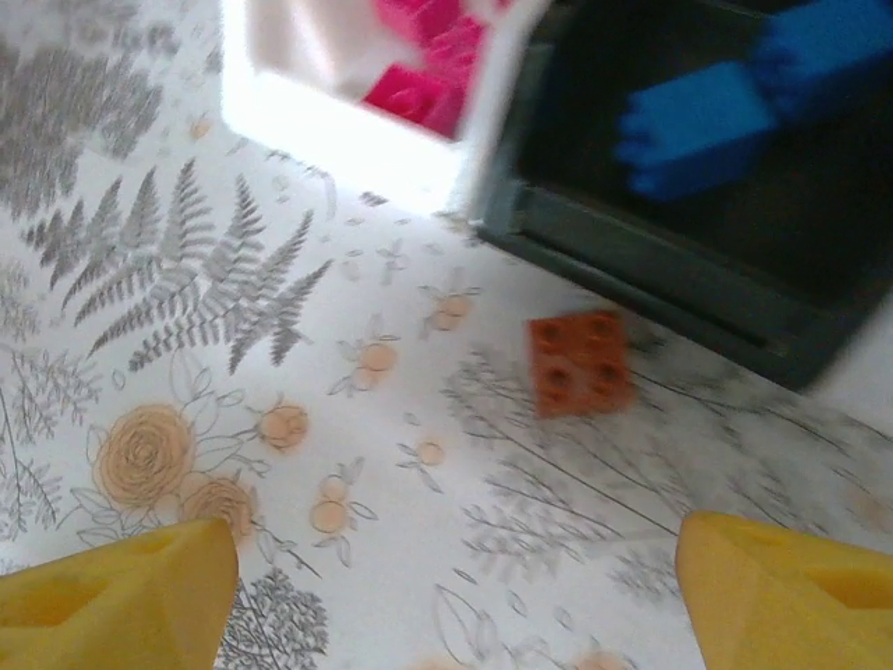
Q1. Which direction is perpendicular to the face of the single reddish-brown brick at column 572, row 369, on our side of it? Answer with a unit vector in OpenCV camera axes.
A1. [-0.16, -0.31, -0.94]

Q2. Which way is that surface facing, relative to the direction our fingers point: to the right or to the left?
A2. to the left

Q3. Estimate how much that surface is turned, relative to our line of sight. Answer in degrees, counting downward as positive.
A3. -15

